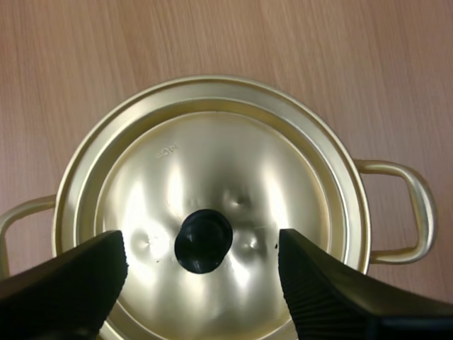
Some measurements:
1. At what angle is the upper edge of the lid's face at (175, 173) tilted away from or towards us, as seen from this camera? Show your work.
Normal (right, down, forward): [-0.02, -0.04, -1.00]
Result: 1° away
